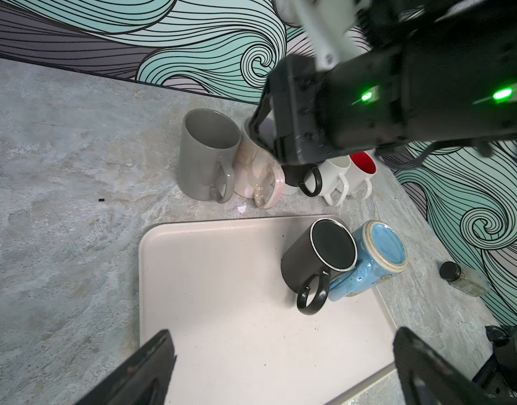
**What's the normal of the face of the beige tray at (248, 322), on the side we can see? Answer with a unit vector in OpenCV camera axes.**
[0.33, -0.58, -0.74]

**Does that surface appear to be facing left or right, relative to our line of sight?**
right

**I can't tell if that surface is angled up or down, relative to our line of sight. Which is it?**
up

